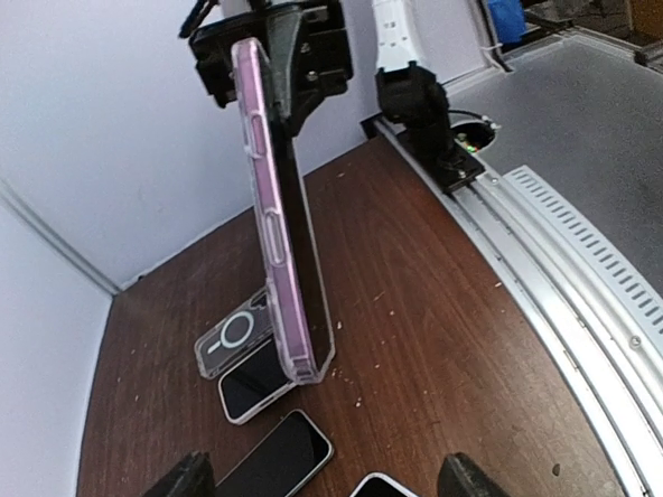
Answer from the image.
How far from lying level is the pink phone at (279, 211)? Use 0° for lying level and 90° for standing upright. 43°.
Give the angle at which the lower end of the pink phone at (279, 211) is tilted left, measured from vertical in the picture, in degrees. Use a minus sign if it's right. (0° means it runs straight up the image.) -11
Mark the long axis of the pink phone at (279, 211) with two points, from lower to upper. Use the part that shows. (314, 382) and (248, 38)
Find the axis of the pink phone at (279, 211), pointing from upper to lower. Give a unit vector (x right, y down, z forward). [0.20, 0.98, -0.05]
